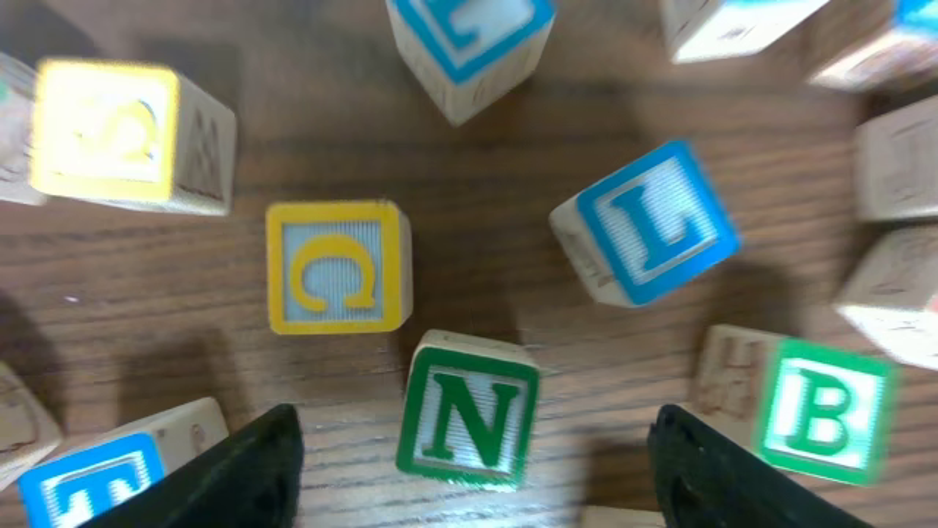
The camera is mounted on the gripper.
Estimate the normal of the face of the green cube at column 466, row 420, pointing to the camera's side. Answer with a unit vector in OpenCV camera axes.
[0.04, 0.00, -1.00]

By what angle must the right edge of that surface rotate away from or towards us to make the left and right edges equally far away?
turn it 2 deg towards us

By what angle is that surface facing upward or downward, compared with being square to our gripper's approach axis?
26 deg upward

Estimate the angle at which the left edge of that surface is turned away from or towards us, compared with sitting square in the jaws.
2 deg towards us

